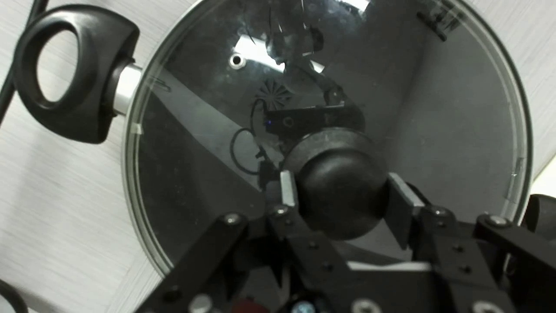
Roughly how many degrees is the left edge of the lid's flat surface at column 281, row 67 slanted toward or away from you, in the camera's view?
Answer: Toward by 1 degree.
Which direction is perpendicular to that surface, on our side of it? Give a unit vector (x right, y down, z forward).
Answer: x=0.01, y=0.29, z=-0.96
